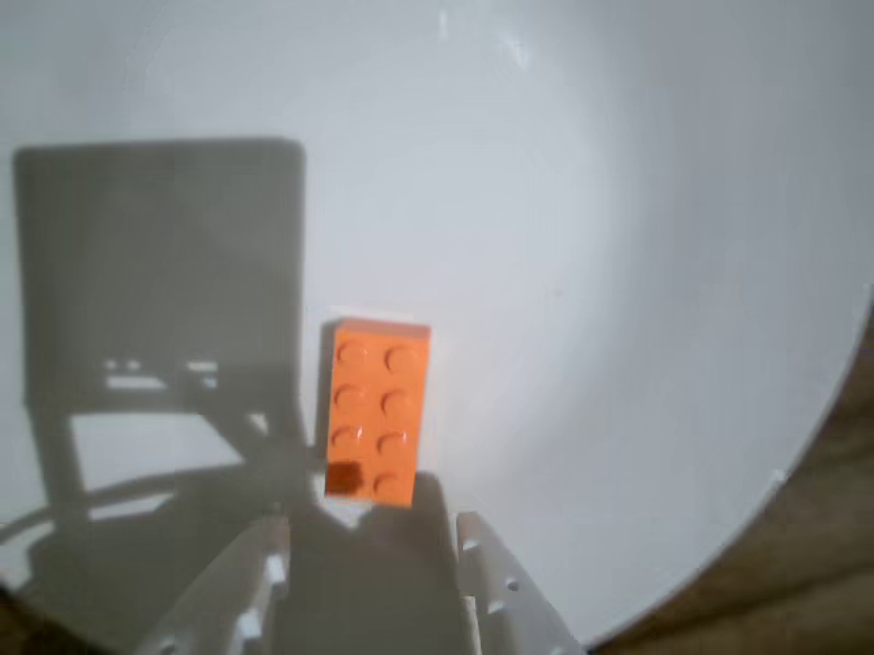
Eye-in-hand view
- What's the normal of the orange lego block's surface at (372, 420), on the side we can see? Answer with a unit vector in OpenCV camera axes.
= [0.03, 0.07, -1.00]
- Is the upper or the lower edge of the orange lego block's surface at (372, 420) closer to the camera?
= upper
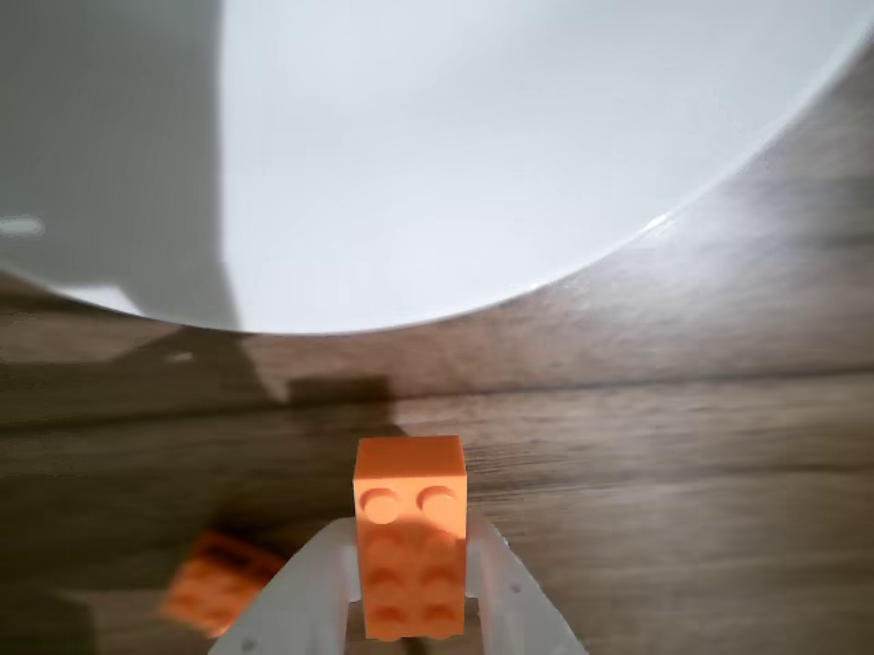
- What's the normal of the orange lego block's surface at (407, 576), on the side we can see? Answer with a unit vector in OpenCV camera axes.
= [0.10, 0.28, -0.95]
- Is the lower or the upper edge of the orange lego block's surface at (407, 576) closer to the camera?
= upper
